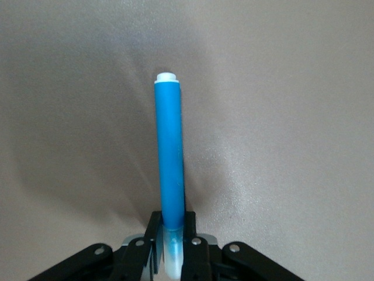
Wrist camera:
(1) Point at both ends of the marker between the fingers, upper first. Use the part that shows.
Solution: (166, 72) and (175, 279)
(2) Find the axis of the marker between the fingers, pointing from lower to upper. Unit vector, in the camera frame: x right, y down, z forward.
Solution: (-0.03, -0.99, -0.14)
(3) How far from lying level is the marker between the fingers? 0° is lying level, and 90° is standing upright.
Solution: 1°.
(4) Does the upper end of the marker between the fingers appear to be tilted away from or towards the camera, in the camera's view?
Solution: Towards the camera.
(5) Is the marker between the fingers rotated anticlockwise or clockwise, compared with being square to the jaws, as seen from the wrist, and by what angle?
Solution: 1° anticlockwise.
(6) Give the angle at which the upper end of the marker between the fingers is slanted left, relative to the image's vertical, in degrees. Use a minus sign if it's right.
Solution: 2
